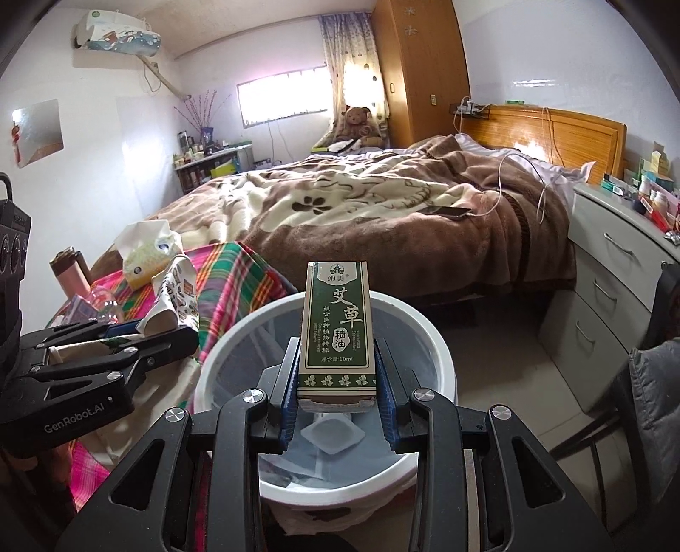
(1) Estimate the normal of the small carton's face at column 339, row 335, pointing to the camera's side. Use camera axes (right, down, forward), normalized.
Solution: (-0.05, -0.63, -0.78)
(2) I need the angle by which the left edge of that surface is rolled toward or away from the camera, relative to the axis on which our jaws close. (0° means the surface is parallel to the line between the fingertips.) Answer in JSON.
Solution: {"direction": "away", "degrees": 4}
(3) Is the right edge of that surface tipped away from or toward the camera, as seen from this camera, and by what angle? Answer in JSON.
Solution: {"direction": "toward", "degrees": 3}
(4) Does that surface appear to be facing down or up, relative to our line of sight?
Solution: up
